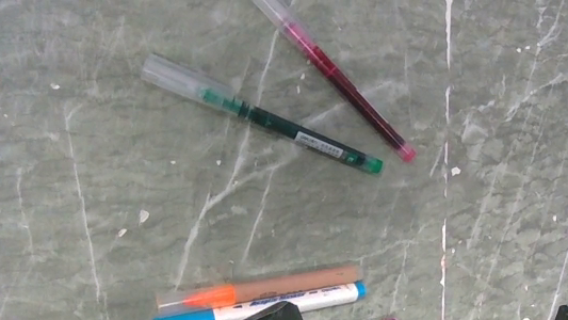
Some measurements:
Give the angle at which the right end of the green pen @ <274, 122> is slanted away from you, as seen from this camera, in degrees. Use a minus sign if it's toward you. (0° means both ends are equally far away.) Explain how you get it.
Ends: right <381, 172>; left <144, 62>
Axis, left to right (right, down, forward): [0.91, 0.38, 0.16]
Result: 7
